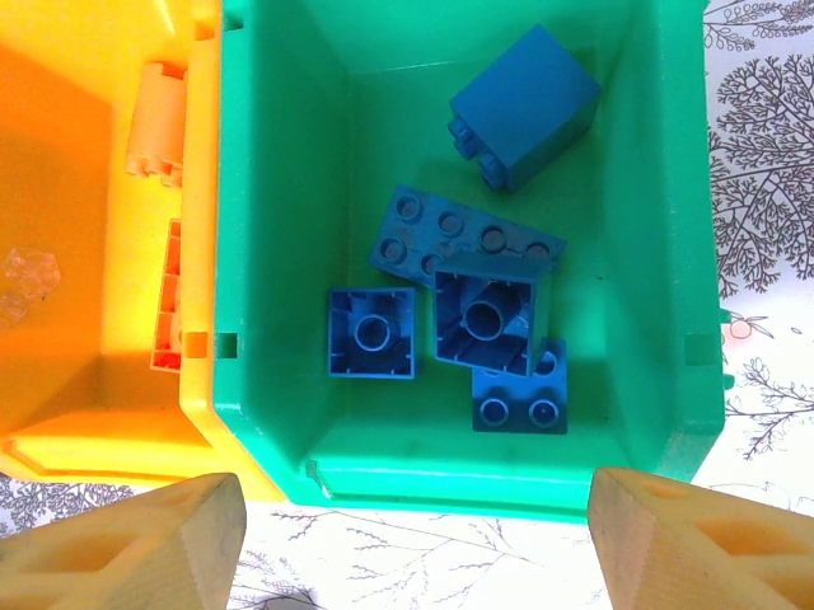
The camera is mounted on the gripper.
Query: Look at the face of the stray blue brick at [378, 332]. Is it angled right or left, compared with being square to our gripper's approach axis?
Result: Left.
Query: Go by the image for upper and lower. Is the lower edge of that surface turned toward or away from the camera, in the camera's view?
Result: Toward.
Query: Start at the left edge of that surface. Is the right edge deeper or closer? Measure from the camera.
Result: Closer.
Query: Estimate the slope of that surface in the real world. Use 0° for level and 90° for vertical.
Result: 9°.
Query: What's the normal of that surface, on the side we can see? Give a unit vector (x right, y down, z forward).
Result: [-0.17, -0.19, -0.97]
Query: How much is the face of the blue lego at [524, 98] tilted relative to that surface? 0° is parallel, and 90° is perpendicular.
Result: 11°.
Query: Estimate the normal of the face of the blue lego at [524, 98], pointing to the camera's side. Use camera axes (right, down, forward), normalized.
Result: [-0.22, -0.01, -0.98]
